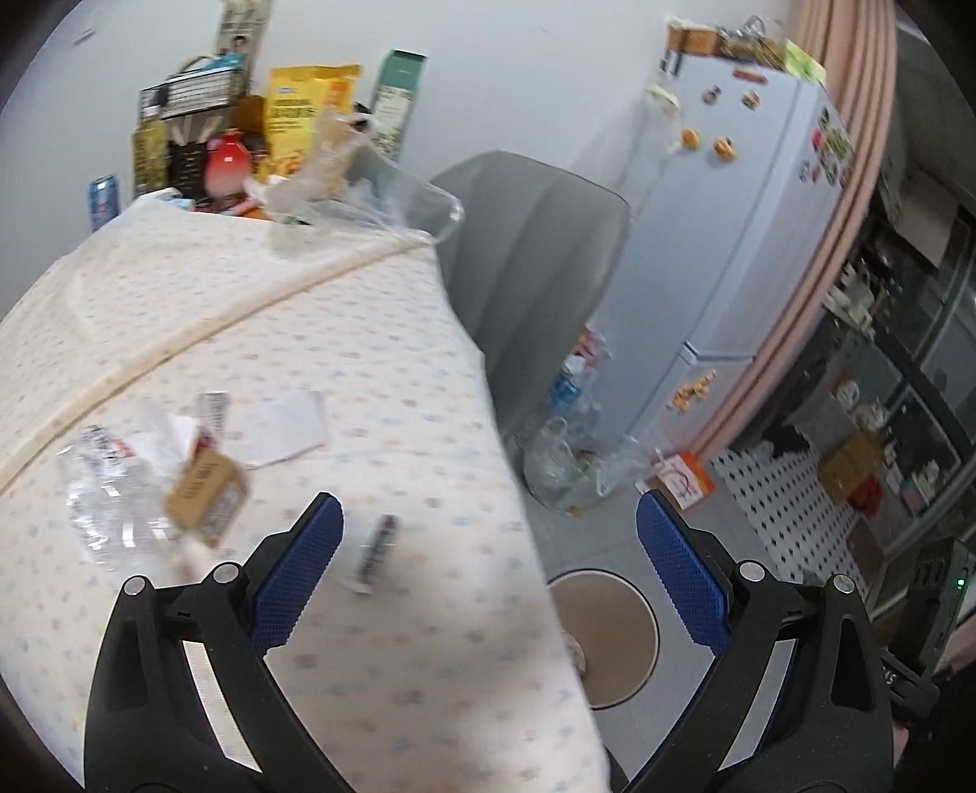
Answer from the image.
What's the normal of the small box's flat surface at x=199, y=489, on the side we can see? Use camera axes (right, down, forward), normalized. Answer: (0.30, -0.69, -0.65)
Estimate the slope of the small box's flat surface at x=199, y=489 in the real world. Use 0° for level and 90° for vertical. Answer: 2 degrees
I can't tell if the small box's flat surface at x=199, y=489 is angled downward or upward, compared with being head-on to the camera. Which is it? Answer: upward
